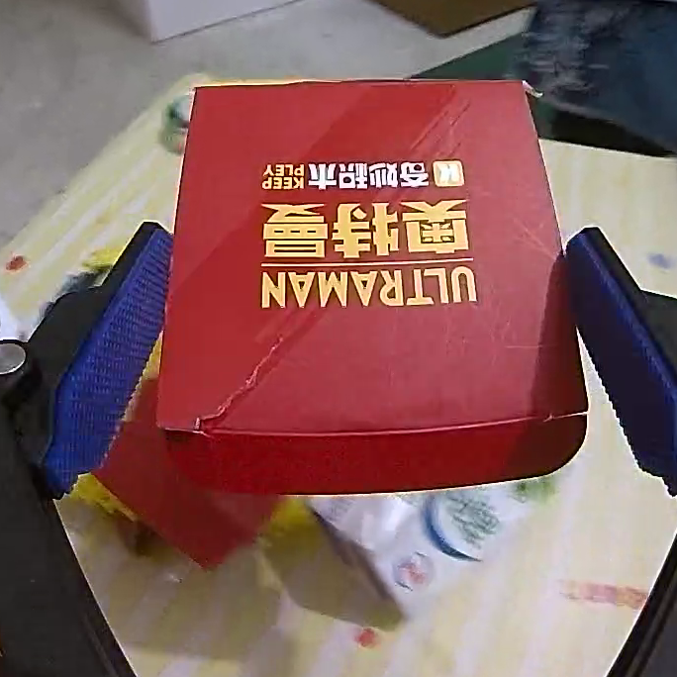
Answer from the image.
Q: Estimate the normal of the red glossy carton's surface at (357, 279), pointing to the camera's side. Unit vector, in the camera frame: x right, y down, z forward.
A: (0.03, -0.28, -0.96)
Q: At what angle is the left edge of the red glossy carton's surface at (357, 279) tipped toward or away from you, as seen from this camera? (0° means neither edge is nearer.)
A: toward by 3°
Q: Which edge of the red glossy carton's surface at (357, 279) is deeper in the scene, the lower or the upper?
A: upper
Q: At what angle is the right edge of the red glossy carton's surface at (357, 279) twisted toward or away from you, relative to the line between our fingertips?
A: away by 4°
